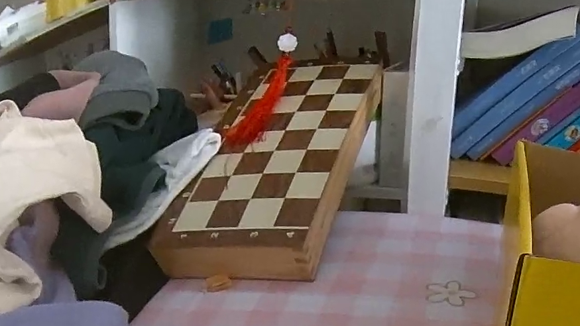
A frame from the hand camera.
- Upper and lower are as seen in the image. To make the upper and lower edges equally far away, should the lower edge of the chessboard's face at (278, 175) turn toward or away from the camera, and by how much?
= Turn it 49° away from the camera
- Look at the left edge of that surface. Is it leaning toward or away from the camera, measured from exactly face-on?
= Away
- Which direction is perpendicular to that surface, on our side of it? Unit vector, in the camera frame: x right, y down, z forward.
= x=-0.22, y=-0.75, z=-0.62
